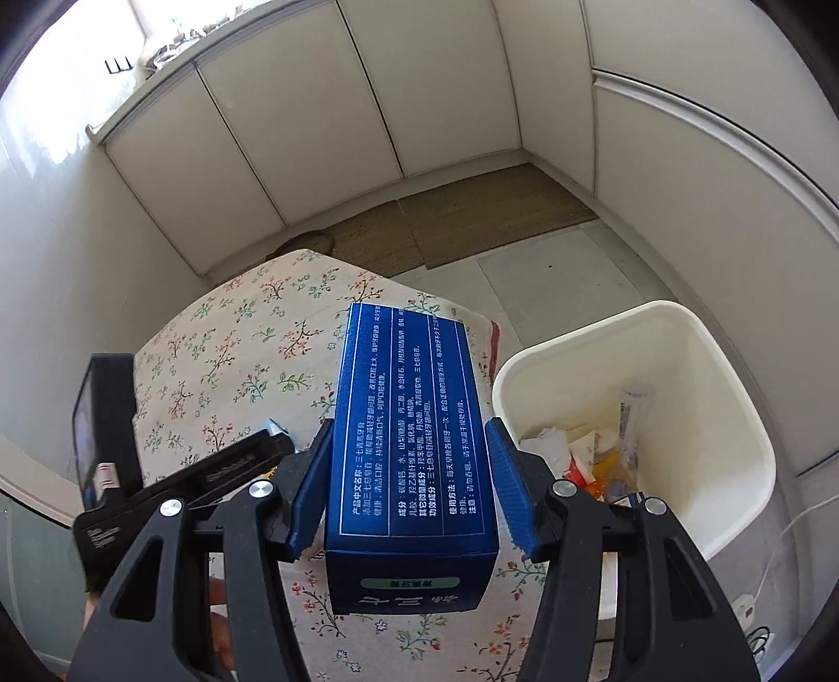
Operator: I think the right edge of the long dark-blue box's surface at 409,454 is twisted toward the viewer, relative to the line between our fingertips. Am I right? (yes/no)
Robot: No
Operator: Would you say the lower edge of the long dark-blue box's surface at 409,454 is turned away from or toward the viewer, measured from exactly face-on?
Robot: Toward the viewer
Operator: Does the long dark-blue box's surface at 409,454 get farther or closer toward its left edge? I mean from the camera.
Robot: Closer
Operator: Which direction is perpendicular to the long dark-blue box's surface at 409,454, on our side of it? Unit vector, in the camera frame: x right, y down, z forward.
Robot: (0.17, -0.69, -0.70)
